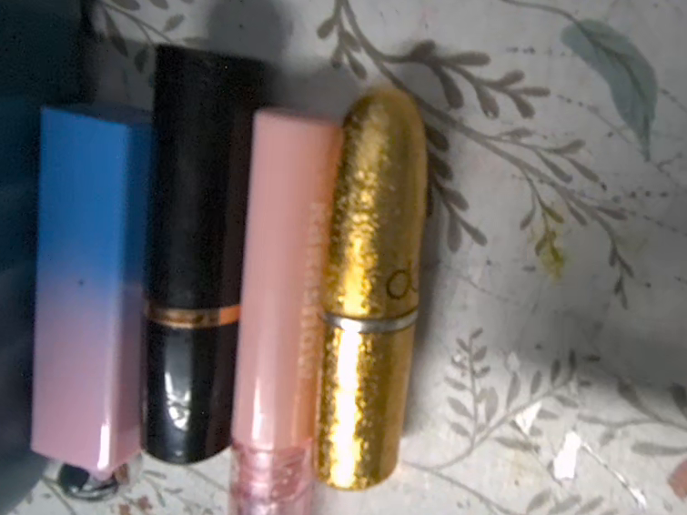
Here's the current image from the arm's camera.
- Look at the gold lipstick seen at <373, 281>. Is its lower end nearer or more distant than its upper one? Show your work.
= Ends: lower <359, 489>; upper <386, 88>
Axis, upper to lower (right, down, forward): (-0.05, 0.97, 0.24)
Result: more distant
